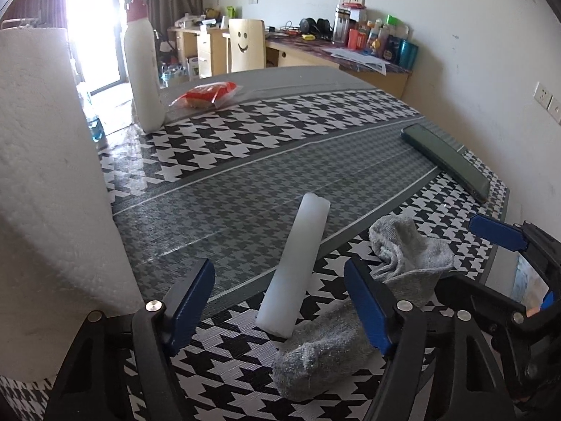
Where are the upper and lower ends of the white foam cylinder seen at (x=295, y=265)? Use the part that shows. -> (x=317, y=194) and (x=271, y=335)
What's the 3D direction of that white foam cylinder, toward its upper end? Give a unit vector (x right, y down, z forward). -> [0.31, -0.73, 0.61]
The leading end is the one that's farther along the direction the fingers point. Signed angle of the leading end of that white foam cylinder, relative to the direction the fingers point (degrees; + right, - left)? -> 22
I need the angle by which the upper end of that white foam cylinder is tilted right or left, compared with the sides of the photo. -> 18 degrees right
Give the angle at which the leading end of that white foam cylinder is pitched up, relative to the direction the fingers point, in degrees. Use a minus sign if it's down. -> 33
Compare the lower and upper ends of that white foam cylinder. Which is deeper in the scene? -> Upper
